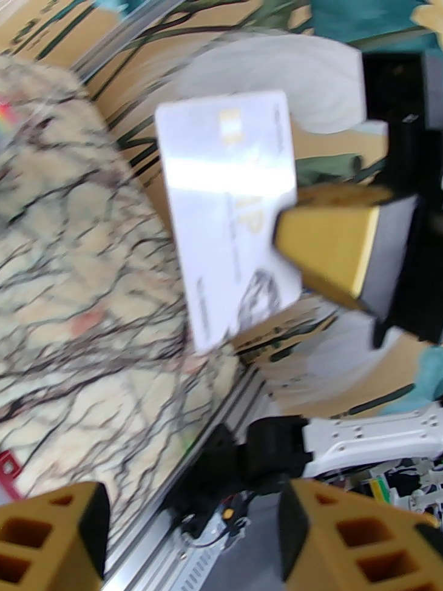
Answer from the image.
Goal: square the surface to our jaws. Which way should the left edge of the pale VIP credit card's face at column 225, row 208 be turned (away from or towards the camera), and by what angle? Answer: turn it away from the camera by 30°
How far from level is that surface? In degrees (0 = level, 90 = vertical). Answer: 49°
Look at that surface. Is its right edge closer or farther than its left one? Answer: farther
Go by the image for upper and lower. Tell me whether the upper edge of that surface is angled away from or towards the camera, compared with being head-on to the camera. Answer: towards
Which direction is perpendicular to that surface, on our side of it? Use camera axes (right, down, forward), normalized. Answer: [0.59, 0.30, -0.75]
